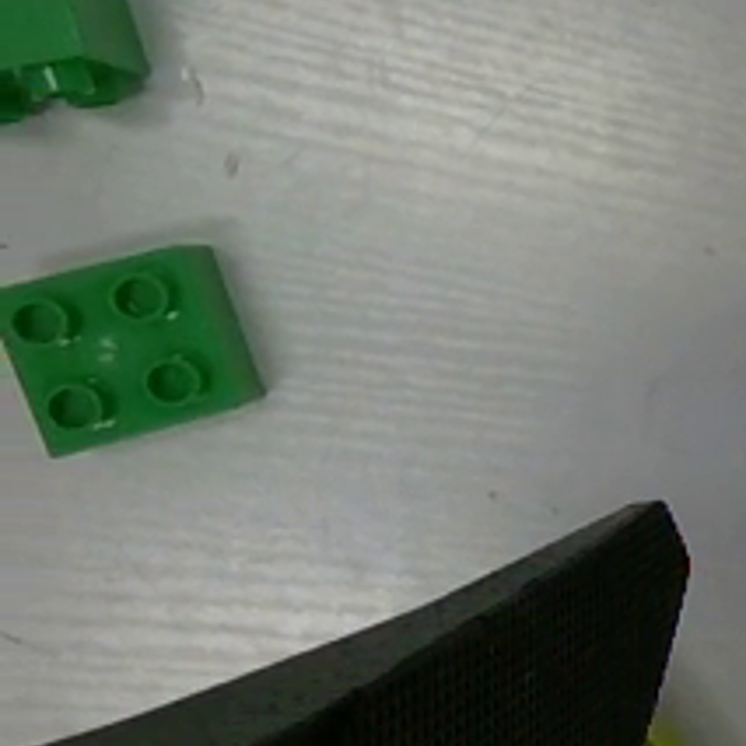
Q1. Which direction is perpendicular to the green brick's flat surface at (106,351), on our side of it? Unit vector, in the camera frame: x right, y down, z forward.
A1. [-0.04, 0.05, -1.00]

